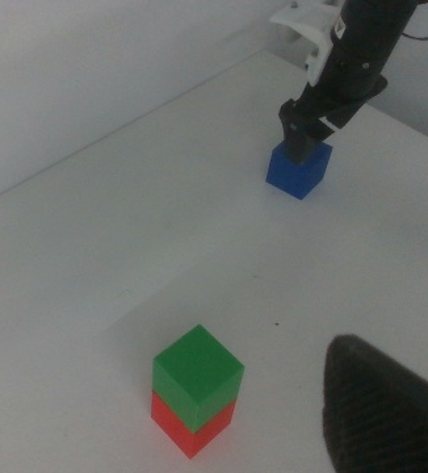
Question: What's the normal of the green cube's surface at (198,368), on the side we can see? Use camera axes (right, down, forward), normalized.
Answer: x=0.04, y=-0.53, z=-0.84

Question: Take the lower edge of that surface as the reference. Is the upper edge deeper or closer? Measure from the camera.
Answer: deeper

